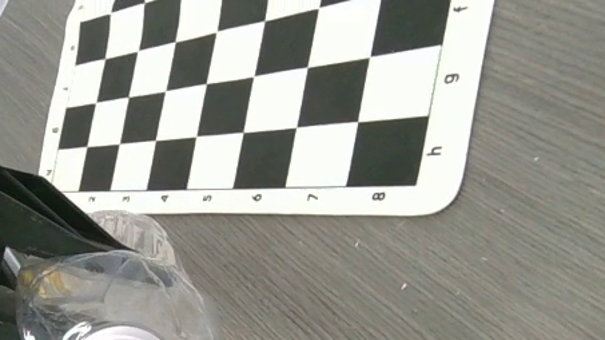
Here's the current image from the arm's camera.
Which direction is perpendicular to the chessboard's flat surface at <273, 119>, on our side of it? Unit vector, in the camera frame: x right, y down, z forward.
[-0.43, -0.34, -0.84]
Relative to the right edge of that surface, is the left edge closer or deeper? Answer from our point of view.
deeper
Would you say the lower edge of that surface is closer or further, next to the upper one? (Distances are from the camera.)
closer
